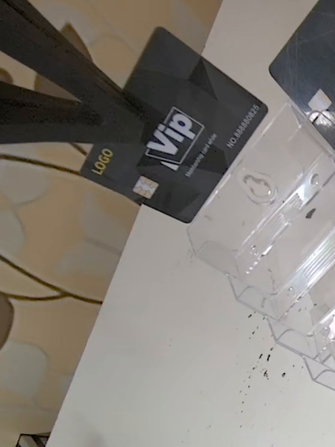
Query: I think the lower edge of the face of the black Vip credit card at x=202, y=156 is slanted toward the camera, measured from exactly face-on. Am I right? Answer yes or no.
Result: No.
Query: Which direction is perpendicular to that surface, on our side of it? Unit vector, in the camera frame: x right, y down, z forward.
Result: x=0.02, y=0.59, z=-0.81
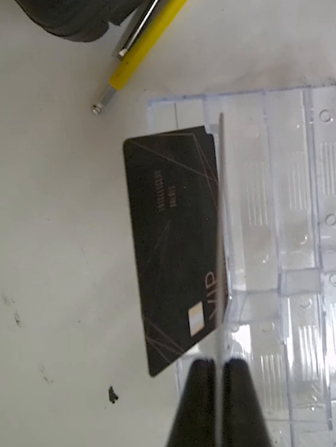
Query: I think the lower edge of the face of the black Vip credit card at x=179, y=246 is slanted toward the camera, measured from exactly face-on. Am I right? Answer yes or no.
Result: No.
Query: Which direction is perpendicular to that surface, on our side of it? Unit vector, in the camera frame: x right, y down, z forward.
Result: x=0.53, y=0.17, z=-0.83
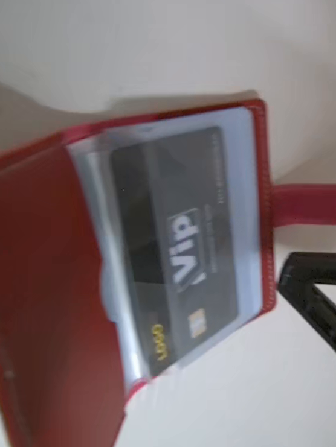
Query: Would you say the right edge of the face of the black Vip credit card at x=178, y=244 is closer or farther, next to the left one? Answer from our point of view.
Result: Farther.
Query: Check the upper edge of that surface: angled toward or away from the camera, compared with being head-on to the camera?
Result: Toward the camera.
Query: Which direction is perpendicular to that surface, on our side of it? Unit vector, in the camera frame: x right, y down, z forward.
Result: x=0.58, y=0.20, z=-0.79
